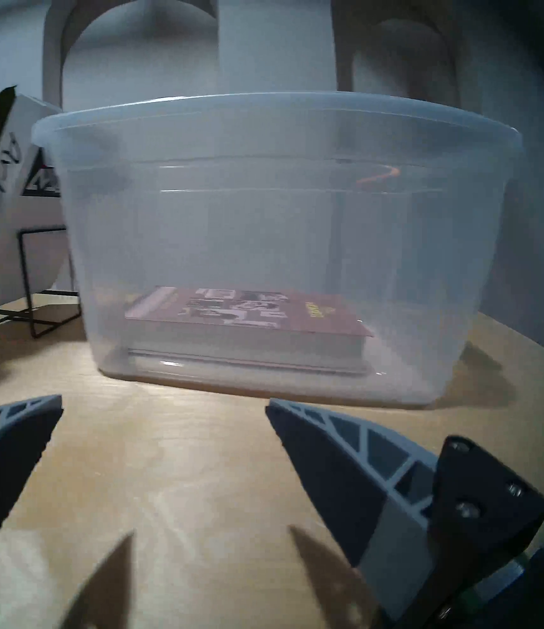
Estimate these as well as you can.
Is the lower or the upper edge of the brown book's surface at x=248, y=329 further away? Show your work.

Normal (right, down, forward): x=0.13, y=0.37, z=-0.92
Result: The lower edge.

